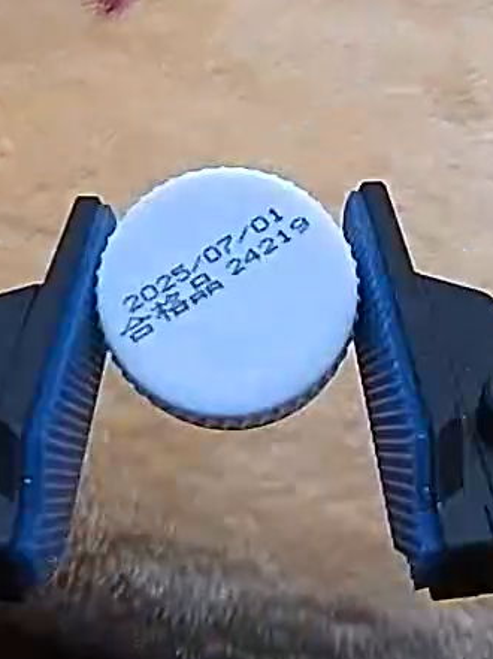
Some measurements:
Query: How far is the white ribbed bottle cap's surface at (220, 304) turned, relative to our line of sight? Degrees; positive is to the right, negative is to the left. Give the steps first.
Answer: Normal (right, down, forward): (-0.05, -0.14, -0.99)
Result: -4
